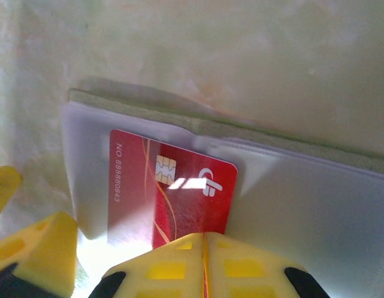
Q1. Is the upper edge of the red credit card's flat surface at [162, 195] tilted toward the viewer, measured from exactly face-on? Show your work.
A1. Normal (right, down, forward): x=-0.47, y=0.27, z=-0.84
Result: yes

